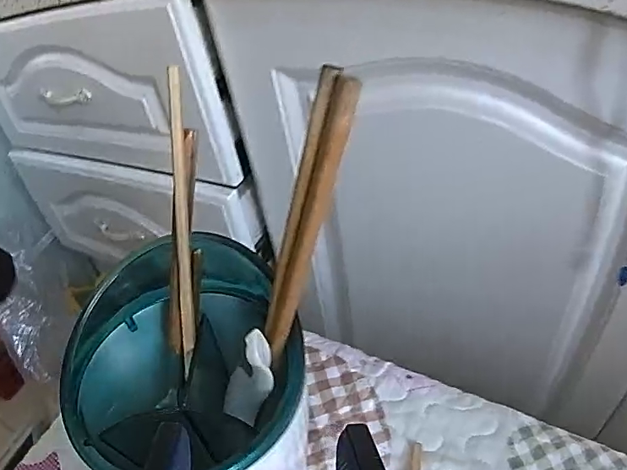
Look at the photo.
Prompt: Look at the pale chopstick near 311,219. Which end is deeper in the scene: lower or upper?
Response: the lower end

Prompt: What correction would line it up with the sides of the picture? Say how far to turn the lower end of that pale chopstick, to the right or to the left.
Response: turn it 16° to the right

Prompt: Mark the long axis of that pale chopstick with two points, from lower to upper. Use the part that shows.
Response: 269,362 and 351,77

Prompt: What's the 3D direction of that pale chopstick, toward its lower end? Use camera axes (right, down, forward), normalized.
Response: [-0.25, 0.82, 0.52]

